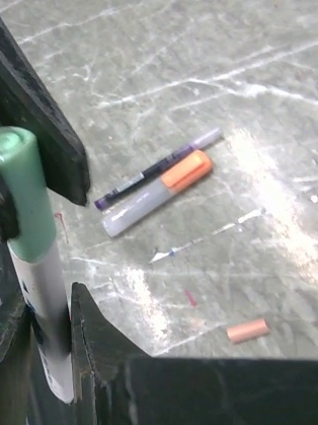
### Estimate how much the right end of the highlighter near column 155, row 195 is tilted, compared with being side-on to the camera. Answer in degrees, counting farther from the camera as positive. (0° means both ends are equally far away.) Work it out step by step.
Ends: right column 208, row 157; left column 105, row 231
Axis, left to right (right, down, forward): (0.80, -0.57, -0.15)
Result: -8

